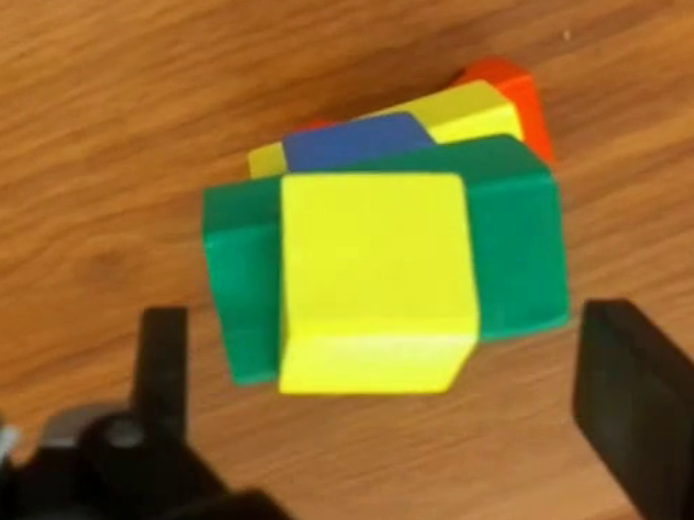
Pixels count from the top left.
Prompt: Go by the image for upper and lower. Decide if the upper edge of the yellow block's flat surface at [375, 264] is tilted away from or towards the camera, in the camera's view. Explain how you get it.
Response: Normal (right, down, forward): x=0.06, y=-0.46, z=-0.89
Result: Away.

